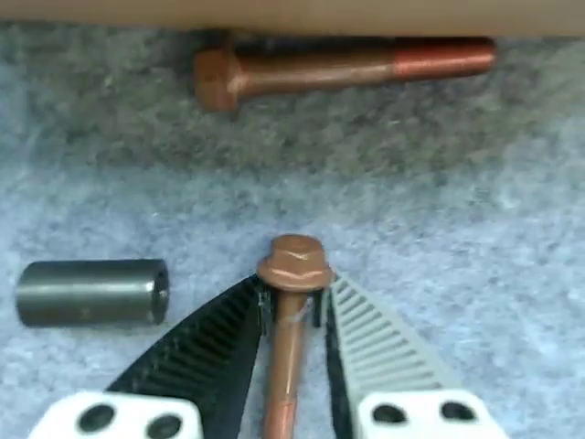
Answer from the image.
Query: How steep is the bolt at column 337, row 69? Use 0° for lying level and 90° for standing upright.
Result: 6 degrees
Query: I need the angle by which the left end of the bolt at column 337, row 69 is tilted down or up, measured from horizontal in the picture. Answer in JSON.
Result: {"direction": "down", "degrees": 6}
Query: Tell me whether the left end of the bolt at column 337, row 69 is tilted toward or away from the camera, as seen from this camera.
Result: Toward
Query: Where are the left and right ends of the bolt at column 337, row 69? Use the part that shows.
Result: column 194, row 83 and column 495, row 53
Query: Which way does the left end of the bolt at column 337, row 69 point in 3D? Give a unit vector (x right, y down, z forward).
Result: (-0.98, 0.14, -0.13)
